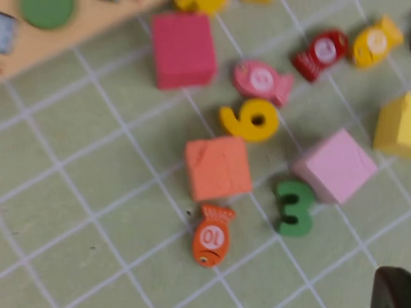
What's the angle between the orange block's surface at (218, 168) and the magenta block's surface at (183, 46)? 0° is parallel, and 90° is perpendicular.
2°
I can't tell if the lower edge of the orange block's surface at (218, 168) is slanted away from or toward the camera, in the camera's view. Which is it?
toward the camera
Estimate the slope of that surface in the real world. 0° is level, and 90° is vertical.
1°
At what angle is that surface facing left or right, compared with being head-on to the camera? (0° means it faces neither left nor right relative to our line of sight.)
7° right
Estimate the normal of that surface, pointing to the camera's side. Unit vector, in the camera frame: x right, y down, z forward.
[0.09, -0.20, -0.98]
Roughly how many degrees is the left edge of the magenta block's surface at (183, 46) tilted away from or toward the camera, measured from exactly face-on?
1° toward the camera
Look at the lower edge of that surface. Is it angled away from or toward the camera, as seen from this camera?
toward the camera
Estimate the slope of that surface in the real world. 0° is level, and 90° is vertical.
3°
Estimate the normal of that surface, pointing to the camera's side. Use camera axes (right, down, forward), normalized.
[0.06, -0.23, -0.97]
